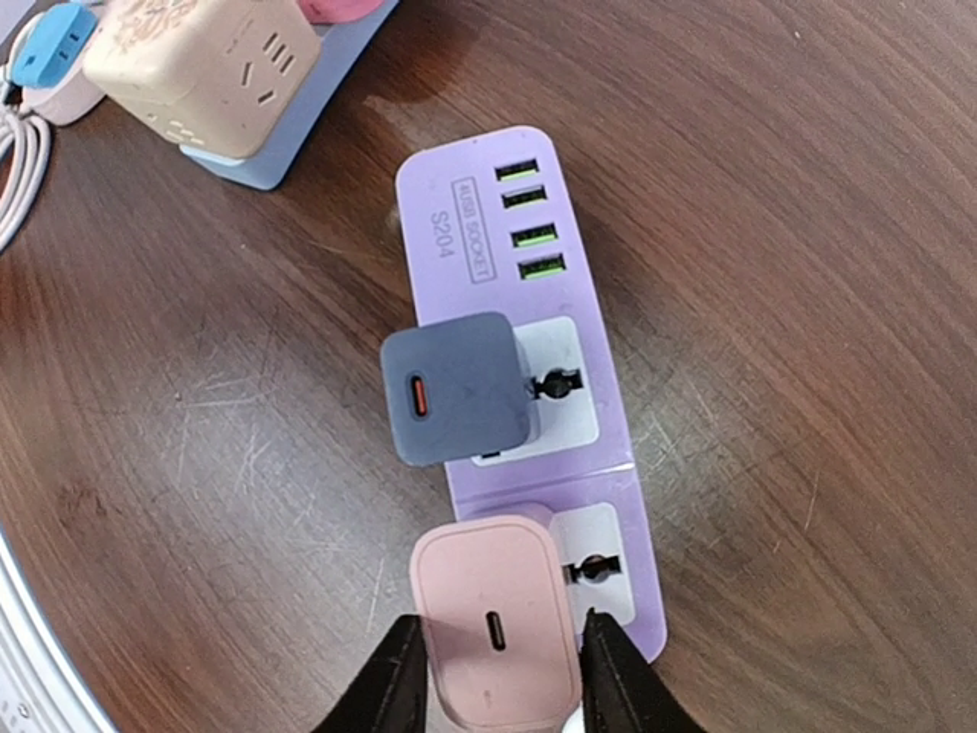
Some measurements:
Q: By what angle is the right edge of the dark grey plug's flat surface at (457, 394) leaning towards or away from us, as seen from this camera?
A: 12° towards
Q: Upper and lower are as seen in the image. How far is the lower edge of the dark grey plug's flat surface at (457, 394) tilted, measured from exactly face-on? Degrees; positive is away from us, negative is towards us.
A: -5
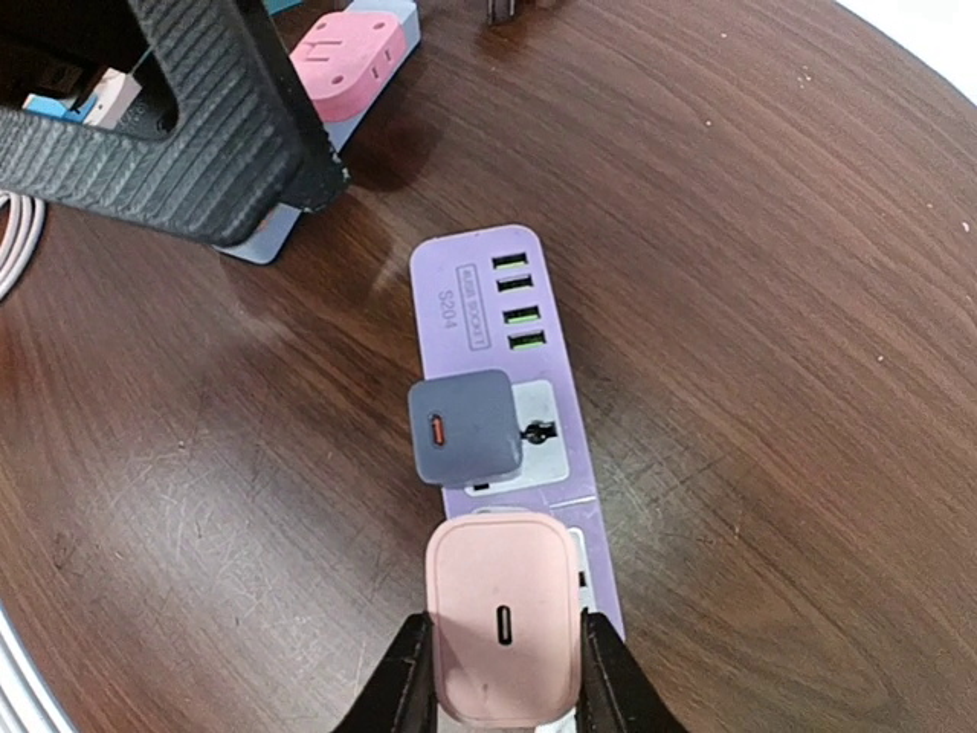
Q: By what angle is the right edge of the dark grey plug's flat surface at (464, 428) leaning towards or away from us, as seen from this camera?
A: 6° towards
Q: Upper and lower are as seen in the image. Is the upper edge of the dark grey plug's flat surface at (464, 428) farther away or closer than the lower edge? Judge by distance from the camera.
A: farther away
